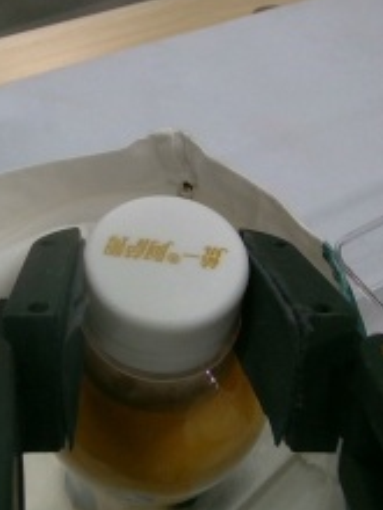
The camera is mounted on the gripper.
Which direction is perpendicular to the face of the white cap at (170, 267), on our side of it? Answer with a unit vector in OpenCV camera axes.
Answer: [0.10, -0.62, -0.78]
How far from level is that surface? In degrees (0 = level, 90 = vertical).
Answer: 3 degrees
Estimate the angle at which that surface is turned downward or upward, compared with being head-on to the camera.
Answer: upward by 37 degrees
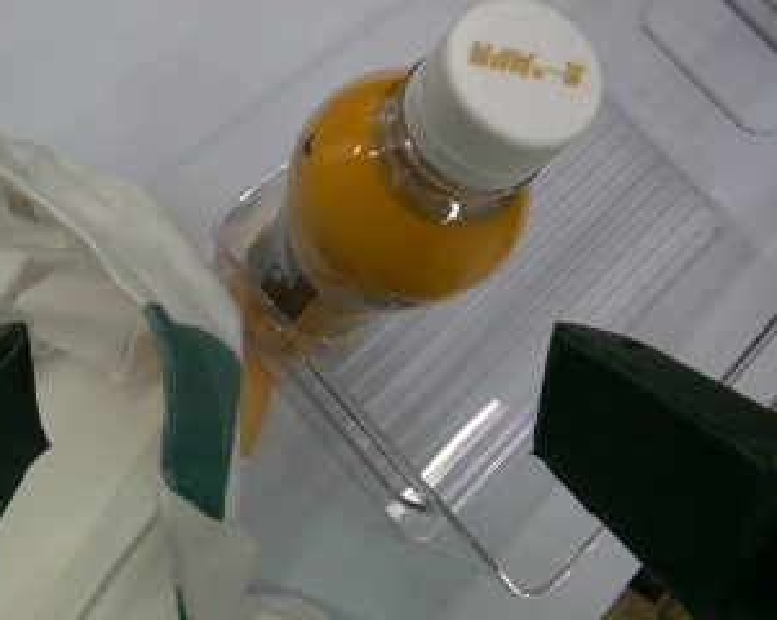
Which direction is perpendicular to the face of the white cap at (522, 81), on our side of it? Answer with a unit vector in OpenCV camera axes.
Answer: [0.37, -0.17, -0.91]
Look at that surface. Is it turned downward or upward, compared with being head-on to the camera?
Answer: upward
